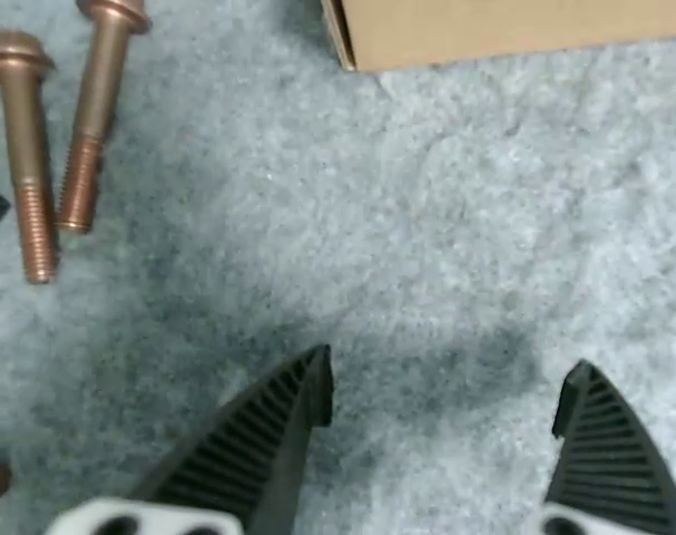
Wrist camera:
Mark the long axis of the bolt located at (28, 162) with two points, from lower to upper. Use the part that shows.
(41, 283) and (18, 31)
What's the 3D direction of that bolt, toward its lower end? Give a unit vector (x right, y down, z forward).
[0.14, 0.99, -0.08]
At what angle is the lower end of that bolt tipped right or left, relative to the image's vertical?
5° right
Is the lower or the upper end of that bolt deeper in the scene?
The upper end
